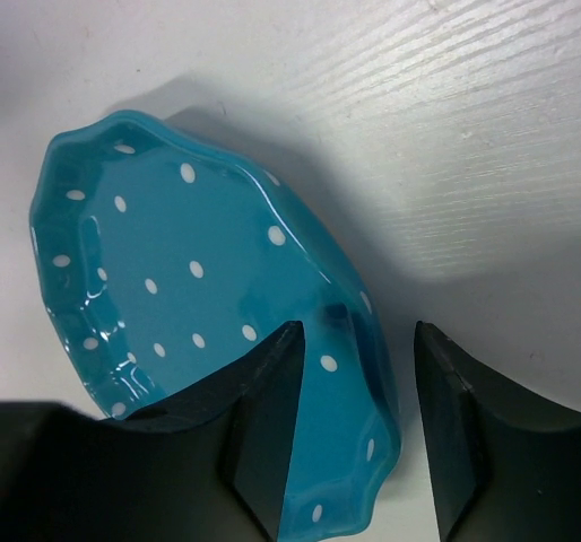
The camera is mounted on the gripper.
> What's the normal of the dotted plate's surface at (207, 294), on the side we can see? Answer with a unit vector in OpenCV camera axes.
x=-0.60, y=0.38, z=-0.70
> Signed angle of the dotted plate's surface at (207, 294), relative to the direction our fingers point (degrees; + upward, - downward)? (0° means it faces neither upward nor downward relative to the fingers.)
23
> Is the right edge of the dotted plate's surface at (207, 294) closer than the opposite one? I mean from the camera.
yes
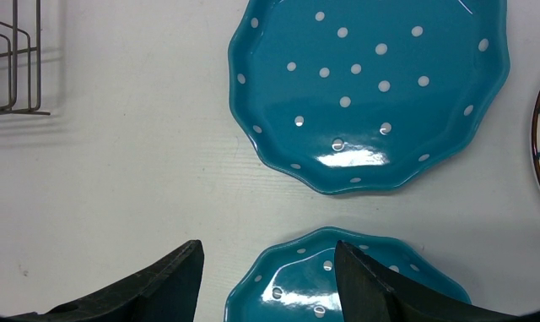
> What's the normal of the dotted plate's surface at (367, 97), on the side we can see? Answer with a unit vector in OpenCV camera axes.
x=-0.32, y=-0.11, z=-0.94
